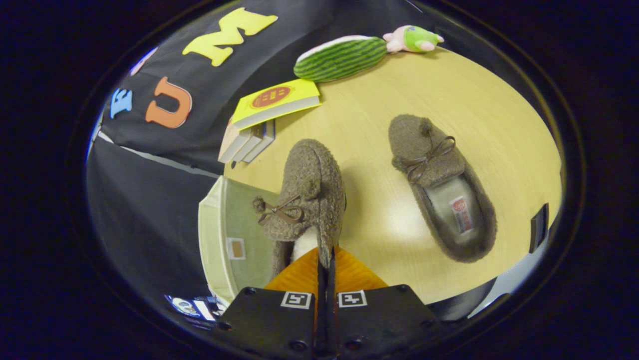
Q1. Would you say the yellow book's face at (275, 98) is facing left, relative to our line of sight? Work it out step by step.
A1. Normal (right, down, forward): (-0.17, -0.42, -0.89)
Result: Yes

